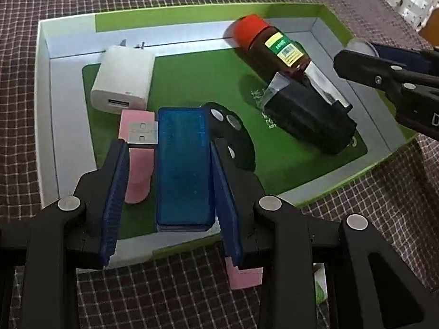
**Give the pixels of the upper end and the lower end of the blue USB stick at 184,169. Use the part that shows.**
183,107 and 185,231

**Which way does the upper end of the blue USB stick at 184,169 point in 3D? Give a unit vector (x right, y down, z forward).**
x=-0.06, y=-0.98, z=0.20

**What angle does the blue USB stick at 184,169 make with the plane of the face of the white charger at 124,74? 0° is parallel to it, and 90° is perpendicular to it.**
12°.

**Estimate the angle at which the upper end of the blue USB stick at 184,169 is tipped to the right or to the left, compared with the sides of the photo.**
1° left.

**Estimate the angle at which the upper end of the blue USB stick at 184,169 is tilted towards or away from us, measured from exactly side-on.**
12° away.

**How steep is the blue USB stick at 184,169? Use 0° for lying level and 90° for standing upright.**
11°.

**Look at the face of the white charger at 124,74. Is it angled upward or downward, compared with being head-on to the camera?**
Up.

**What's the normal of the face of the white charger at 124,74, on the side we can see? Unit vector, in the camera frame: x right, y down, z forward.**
x=0.29, y=-0.41, z=-0.86

